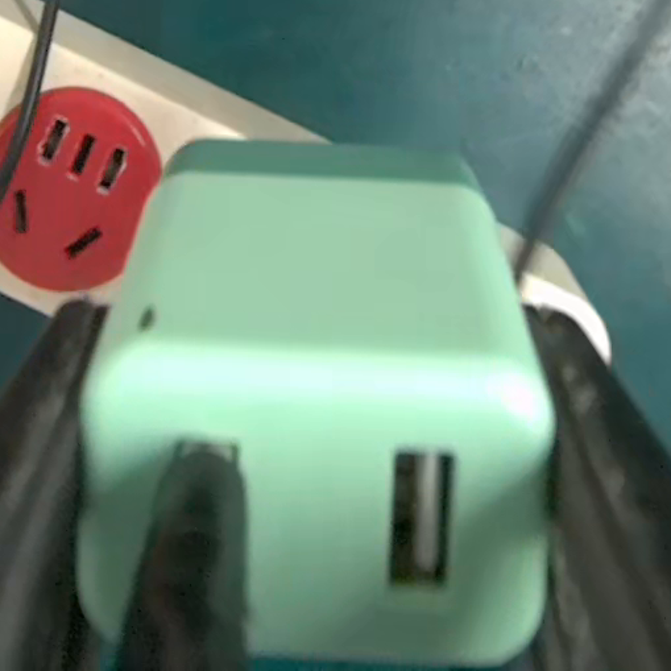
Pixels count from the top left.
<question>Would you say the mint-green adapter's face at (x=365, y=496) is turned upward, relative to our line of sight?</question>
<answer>No.</answer>
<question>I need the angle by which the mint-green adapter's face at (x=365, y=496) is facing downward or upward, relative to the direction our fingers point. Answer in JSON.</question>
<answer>{"direction": "up", "degrees": 23}</answer>
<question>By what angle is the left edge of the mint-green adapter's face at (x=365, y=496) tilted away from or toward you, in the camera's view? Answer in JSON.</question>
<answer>{"direction": "toward", "degrees": 5}</answer>
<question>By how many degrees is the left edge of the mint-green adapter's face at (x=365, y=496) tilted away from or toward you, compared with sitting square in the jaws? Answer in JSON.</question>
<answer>{"direction": "toward", "degrees": 2}</answer>
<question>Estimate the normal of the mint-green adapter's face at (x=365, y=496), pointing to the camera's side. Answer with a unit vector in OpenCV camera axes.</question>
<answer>(0.04, 0.51, -0.86)</answer>
